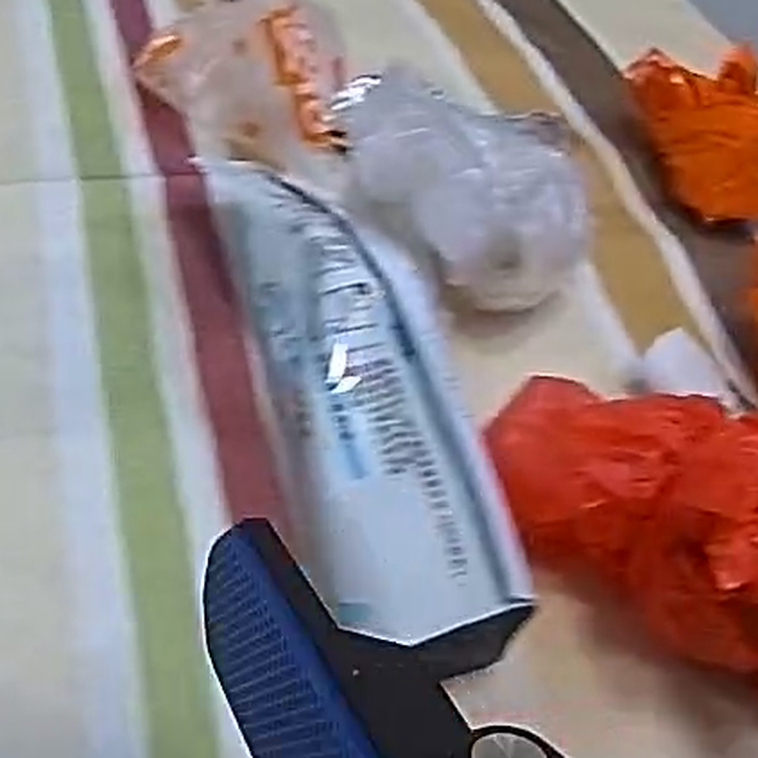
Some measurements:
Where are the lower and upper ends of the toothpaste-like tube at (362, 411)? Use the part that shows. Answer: (444, 680) and (262, 146)
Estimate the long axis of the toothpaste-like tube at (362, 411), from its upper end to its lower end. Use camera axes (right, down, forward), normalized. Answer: [0.30, 0.77, -0.57]
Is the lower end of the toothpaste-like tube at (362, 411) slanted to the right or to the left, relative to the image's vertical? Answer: To the right.
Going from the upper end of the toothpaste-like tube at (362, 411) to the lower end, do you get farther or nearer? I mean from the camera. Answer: Nearer.
